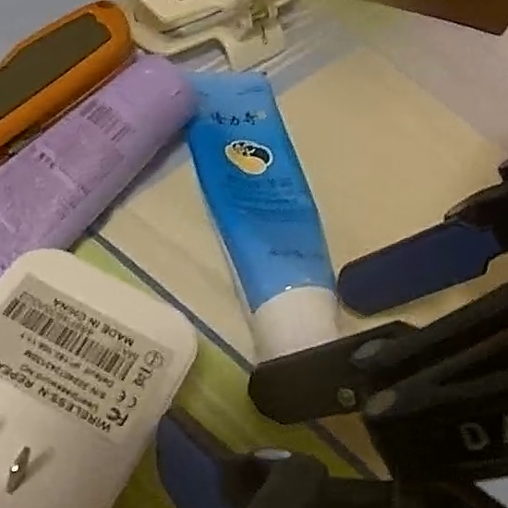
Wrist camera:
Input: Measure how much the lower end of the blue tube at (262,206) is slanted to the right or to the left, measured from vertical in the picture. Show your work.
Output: Ends: lower (304,348); upper (212,67)
Result: right by 18°
